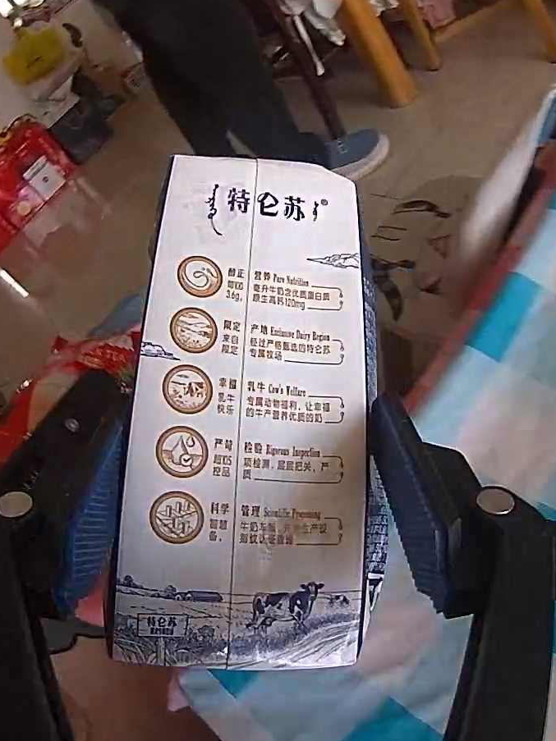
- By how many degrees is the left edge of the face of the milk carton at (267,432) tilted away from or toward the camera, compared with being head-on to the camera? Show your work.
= Normal (right, down, forward): [0.16, -0.24, -0.96]
Result: Toward the camera by 8 deg.
